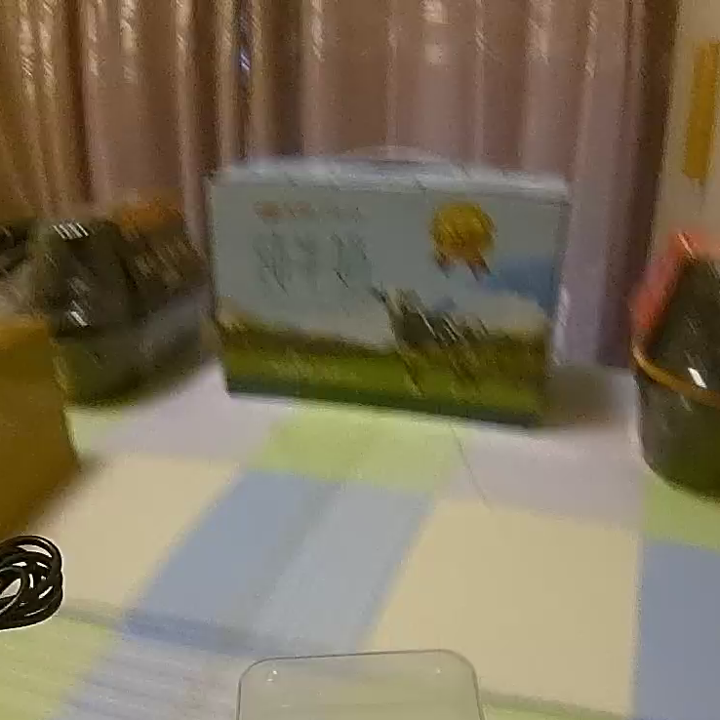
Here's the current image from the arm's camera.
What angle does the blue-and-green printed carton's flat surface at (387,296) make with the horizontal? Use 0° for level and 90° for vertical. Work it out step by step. Normal (right, down, forward): [-0.27, 0.37, -0.89]
Up: [0.00, -0.93, -0.38]
Result: 89 deg.
